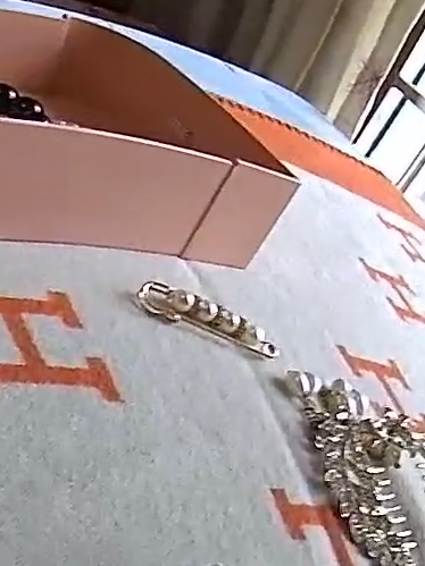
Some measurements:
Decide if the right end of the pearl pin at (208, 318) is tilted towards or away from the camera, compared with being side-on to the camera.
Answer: Away
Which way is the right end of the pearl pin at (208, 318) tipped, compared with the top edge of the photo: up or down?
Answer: Down
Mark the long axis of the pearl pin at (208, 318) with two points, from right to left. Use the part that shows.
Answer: (277, 349) and (136, 290)
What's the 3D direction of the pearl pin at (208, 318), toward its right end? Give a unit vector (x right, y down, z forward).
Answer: [0.86, 0.32, 0.41]
